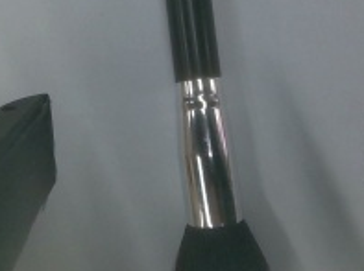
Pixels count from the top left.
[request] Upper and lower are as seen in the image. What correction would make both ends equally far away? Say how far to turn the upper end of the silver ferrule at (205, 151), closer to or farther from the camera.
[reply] Turn it farther from the camera by 6 degrees
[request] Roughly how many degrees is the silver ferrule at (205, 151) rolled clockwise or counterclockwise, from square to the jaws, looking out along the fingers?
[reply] CCW by 6 degrees
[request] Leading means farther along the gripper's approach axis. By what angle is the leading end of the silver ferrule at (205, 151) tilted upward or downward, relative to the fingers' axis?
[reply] Up by 68 degrees
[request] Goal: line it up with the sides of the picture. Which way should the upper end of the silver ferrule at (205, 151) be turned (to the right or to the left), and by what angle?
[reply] Turn it right by 6 degrees
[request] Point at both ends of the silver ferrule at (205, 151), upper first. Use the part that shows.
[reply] (198, 80) and (213, 227)
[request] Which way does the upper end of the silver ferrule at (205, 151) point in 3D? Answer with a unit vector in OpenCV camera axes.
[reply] (-0.10, -0.99, -0.05)
